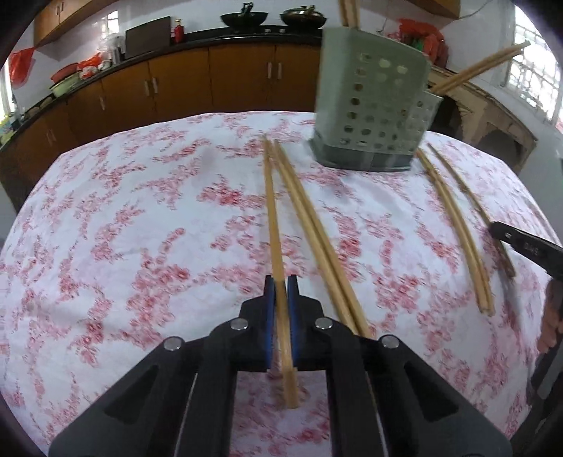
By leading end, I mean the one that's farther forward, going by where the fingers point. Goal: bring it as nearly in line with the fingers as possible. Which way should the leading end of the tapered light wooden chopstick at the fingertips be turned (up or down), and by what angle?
turn it 35° down

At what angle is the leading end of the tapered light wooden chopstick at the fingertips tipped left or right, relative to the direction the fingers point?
6° left

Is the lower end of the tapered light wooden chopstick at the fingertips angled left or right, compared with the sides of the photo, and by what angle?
6° right

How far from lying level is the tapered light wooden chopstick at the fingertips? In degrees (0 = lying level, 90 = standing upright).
1°

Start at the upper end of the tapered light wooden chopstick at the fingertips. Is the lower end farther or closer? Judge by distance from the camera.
closer

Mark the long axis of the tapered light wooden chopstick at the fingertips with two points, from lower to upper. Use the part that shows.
292,408 and 266,147

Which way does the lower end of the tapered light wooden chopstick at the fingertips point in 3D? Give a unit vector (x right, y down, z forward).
x=0.10, y=0.76, z=-0.64

